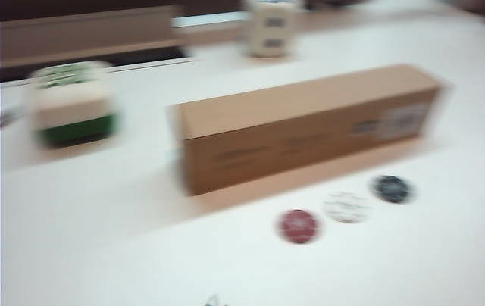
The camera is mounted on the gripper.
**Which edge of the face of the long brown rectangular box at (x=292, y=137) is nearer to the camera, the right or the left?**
left

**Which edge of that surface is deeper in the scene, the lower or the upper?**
lower

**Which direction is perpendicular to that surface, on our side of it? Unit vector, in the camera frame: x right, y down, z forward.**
[0.34, 0.56, -0.76]

